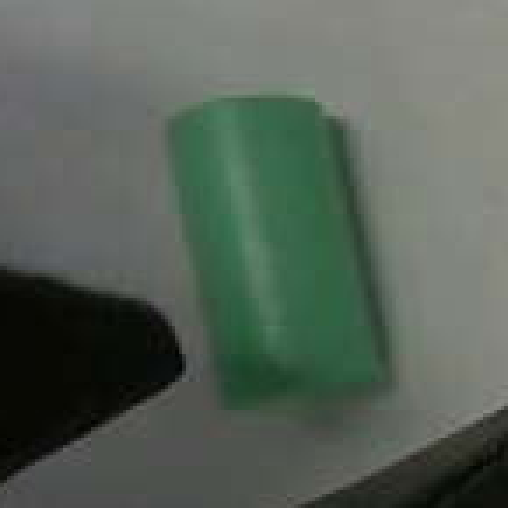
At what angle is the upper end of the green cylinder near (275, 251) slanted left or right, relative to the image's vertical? 11 deg left
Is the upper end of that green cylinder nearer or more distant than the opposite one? more distant
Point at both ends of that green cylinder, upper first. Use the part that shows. (244, 97) and (305, 403)
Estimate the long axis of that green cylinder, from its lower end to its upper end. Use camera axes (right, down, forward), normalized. [-0.17, -0.97, 0.16]
